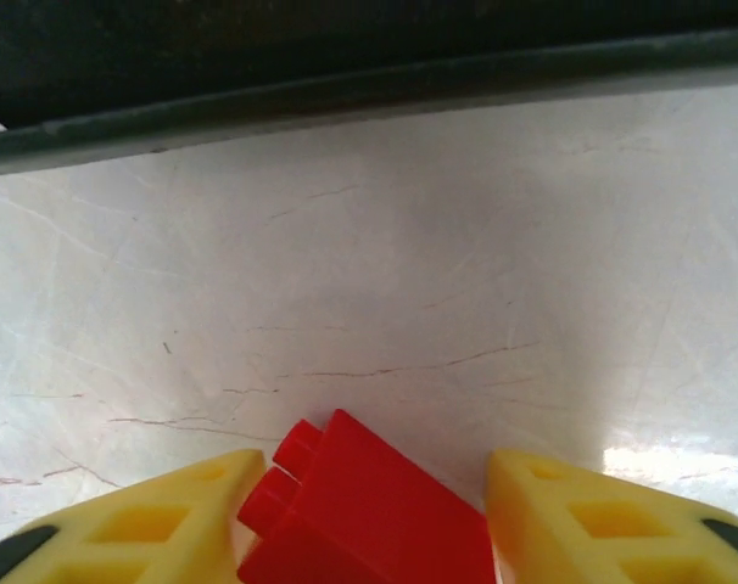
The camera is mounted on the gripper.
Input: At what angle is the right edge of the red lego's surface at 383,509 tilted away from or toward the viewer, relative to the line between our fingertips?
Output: 35° away from the viewer
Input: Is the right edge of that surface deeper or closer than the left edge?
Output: deeper
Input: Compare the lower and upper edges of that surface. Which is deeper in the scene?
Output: the upper edge
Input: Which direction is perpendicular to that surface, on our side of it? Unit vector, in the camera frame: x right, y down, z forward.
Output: [0.56, -0.77, -0.29]
